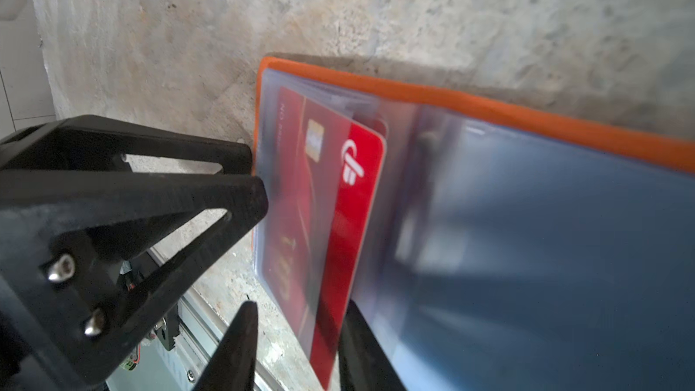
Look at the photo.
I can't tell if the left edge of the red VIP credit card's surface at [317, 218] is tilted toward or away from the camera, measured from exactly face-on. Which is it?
away
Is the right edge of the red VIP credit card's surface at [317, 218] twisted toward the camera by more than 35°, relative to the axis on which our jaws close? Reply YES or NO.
YES
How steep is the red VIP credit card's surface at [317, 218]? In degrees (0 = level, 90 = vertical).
14°
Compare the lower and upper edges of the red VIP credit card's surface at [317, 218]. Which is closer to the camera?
upper
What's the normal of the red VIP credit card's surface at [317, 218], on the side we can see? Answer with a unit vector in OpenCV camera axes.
x=-0.70, y=0.20, z=-0.68
